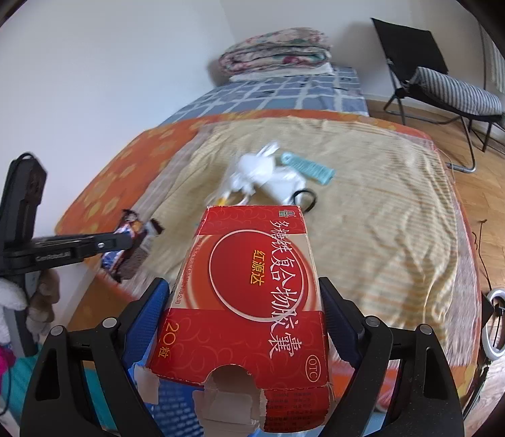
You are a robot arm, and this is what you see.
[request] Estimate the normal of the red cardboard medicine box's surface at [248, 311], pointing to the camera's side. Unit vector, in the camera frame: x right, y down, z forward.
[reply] (-0.03, -0.78, -0.62)
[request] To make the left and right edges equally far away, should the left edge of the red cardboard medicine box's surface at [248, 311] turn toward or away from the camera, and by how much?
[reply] turn it 2 deg toward the camera
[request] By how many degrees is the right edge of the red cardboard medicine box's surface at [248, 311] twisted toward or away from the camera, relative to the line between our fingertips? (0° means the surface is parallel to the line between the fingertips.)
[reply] 4 deg toward
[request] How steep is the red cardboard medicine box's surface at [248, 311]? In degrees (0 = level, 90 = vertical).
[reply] 15 deg
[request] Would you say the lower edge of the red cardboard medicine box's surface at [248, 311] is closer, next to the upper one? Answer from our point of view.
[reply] yep
